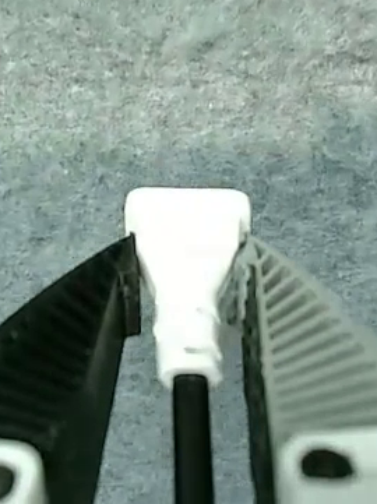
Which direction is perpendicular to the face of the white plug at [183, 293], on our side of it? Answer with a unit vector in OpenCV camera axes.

(-0.08, -0.60, -0.80)

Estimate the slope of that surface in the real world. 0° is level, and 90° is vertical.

68 deg

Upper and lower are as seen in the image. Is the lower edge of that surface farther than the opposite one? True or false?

false

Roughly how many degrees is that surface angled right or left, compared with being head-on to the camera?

6 deg left

